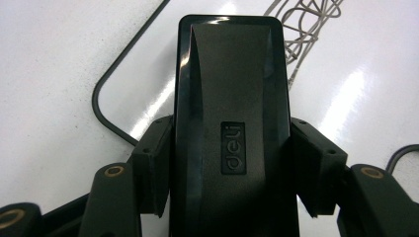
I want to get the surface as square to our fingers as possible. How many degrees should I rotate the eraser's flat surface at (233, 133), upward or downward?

Turn it 31 deg down.

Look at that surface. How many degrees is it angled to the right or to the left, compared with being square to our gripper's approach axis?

2 deg right.

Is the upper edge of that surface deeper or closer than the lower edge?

Deeper.

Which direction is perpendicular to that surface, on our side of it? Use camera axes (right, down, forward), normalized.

(0.03, -0.24, -0.97)

